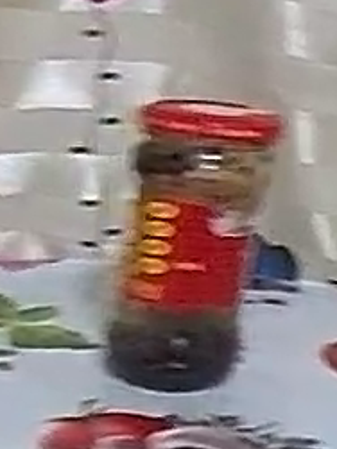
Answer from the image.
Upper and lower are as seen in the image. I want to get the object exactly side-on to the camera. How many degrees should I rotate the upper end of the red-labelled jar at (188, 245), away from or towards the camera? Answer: Turn it away from the camera by 16 degrees.
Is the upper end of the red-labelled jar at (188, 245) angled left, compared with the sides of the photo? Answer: No.
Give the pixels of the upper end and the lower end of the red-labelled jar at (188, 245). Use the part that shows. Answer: (219, 102) and (161, 390)
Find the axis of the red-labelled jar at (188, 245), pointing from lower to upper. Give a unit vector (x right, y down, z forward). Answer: x=0.15, y=-0.95, z=-0.26
